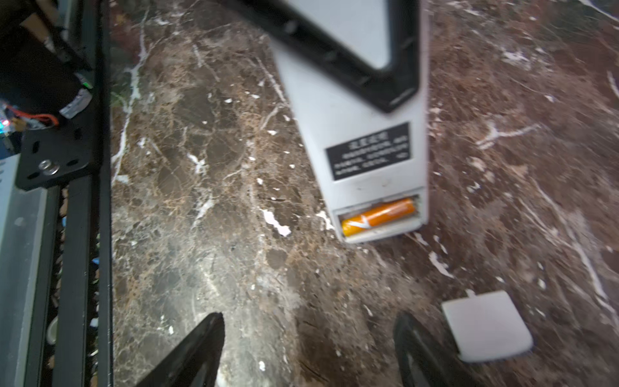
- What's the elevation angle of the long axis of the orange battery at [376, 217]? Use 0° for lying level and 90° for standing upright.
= 22°
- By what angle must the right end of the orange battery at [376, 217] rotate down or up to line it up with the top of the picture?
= turn it 21° down
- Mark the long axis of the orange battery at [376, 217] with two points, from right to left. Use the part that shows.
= [413, 203] and [342, 230]
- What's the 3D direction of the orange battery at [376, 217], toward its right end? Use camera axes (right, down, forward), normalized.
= x=0.89, y=-0.38, z=-0.26
